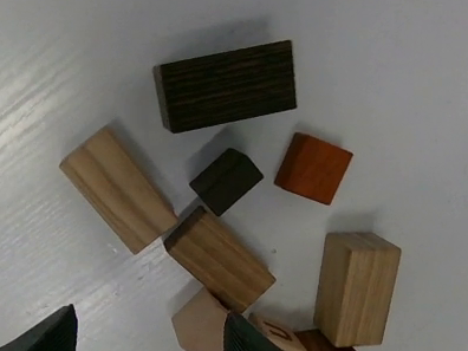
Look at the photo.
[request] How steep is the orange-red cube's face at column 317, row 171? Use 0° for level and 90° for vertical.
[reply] 2 degrees.
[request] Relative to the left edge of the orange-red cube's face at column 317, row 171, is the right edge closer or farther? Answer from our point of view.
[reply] Farther.
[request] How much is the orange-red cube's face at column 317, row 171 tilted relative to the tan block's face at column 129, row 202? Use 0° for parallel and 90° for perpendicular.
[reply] 1 degree.
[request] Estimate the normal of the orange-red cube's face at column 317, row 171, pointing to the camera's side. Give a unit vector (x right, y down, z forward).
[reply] [0.26, 0.17, -0.95]
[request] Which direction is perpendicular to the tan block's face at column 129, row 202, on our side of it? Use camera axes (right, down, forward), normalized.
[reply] [0.26, 0.18, -0.95]
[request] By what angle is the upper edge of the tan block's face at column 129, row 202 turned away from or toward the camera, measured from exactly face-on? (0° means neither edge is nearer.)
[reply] 13 degrees toward.
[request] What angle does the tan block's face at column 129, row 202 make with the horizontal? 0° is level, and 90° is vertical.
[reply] 2 degrees.
